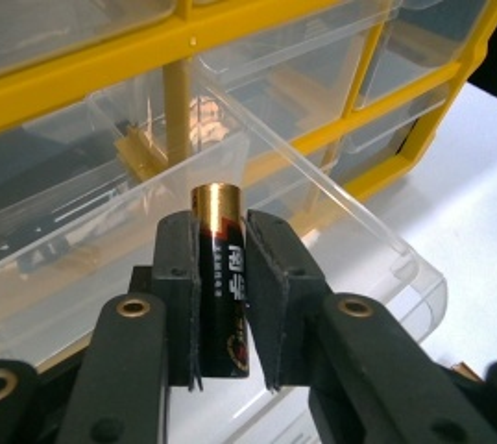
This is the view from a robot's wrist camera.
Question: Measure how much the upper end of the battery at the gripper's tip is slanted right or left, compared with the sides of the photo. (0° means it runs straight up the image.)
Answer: 2 deg left.

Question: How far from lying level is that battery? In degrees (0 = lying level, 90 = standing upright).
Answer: 15 deg.

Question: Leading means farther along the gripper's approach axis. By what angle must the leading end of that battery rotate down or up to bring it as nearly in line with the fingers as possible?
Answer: Turn it 50 deg down.

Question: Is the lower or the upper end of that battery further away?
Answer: Upper.

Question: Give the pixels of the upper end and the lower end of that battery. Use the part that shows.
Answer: x=220, y=183 and x=225, y=376

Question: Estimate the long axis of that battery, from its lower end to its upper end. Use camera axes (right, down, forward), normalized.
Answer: [-0.05, -0.93, 0.37]

